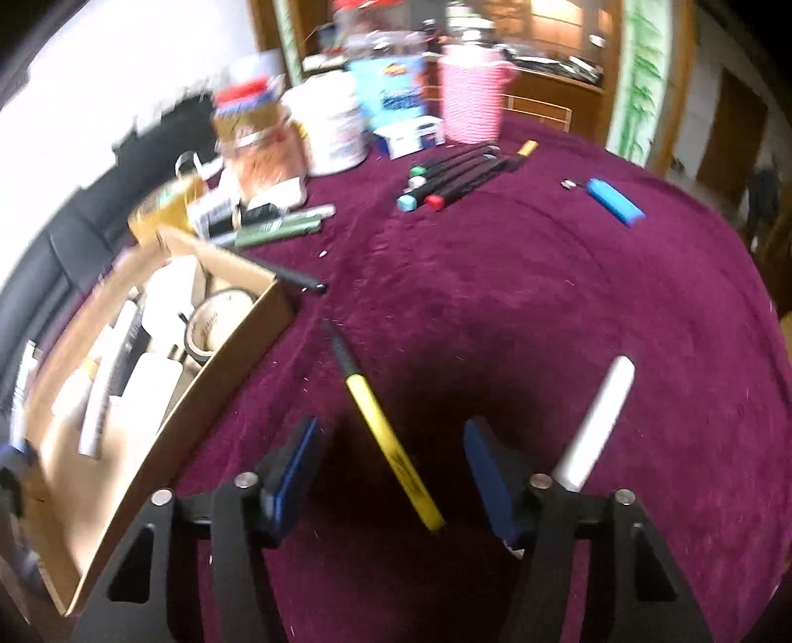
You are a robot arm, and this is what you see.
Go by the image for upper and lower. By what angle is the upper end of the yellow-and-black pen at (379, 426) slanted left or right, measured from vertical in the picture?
left by 28°
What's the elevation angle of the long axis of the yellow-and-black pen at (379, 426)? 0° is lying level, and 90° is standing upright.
2°
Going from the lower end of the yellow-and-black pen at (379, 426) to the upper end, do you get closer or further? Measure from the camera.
further
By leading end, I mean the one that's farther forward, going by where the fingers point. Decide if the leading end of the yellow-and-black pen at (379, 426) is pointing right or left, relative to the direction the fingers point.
left
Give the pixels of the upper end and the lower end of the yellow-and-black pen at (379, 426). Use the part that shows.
(325, 319) and (437, 530)
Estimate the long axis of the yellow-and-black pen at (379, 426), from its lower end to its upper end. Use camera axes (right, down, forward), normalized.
x=-0.46, y=-0.68, z=0.57
